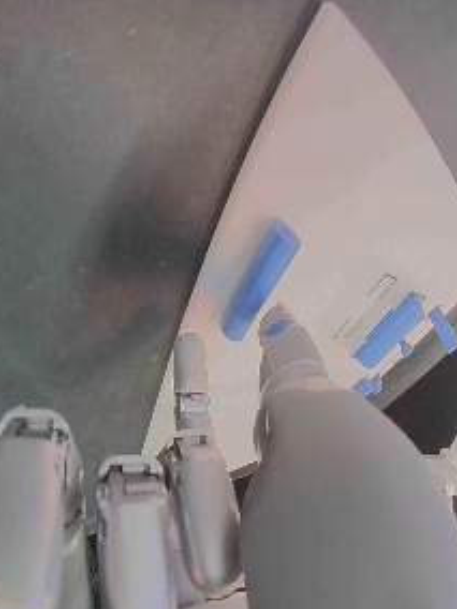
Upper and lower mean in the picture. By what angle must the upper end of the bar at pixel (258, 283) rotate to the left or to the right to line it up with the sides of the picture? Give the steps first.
Ends: upper (290, 229); lower (227, 337)
Result: turn it 30° to the left
